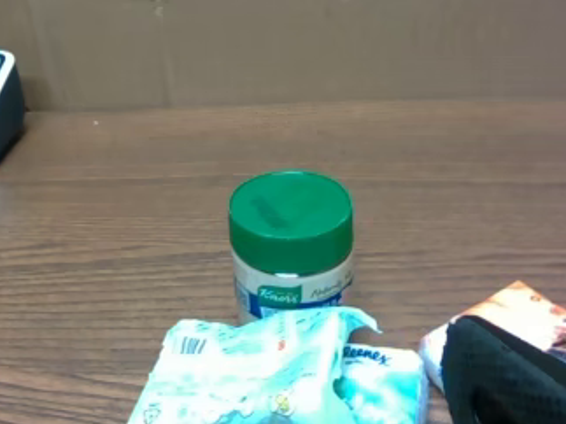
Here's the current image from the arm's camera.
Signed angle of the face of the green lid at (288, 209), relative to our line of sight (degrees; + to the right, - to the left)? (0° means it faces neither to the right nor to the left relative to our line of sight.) -4
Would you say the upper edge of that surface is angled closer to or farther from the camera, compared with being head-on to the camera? Farther from the camera.
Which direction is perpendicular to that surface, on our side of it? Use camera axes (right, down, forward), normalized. [-0.05, -0.80, -0.60]
